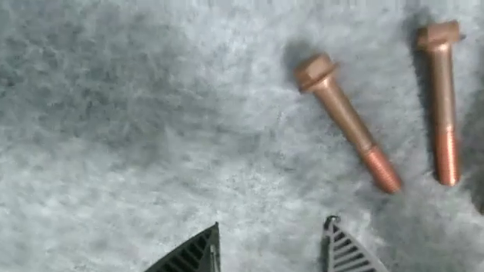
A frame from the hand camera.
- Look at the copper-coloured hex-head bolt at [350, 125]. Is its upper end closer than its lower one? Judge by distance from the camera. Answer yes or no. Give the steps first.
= Ends: upper [305, 60]; lower [396, 191]
Axis, lower to upper (right, down, forward): (-0.61, -0.79, -0.08)
Result: yes
